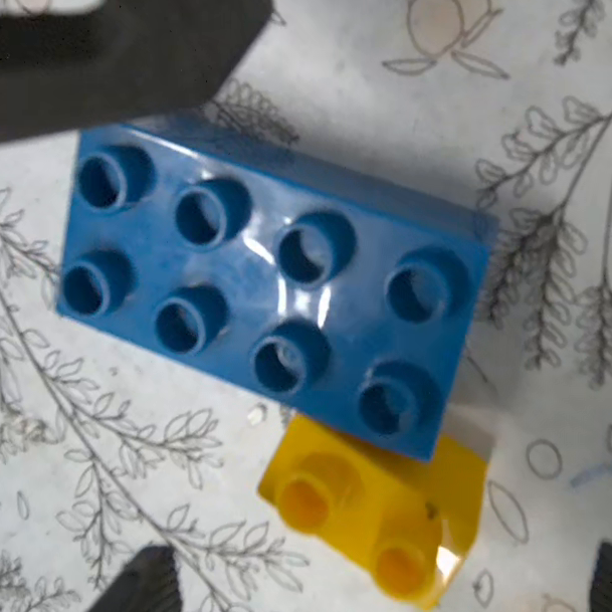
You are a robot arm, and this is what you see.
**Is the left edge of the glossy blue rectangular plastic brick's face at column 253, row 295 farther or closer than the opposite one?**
farther

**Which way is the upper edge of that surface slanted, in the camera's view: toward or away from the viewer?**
toward

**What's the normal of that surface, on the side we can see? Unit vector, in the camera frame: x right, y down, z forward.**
[-0.34, 0.29, -0.89]

